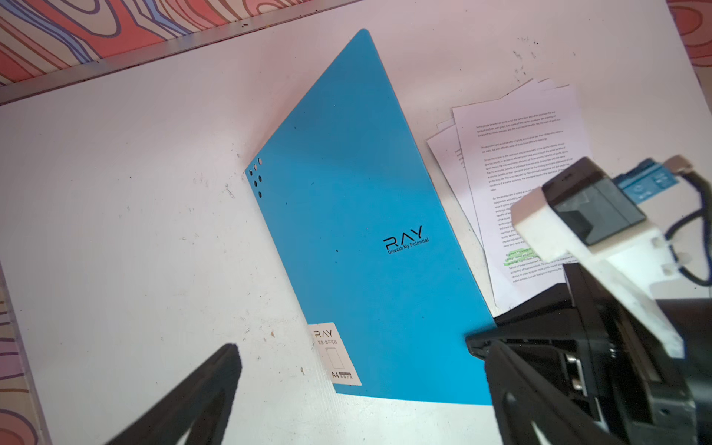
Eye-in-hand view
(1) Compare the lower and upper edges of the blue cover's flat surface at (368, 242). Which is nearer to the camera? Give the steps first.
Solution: Normal (right, down, forward): [-0.61, 0.28, -0.74]
Result: The upper edge
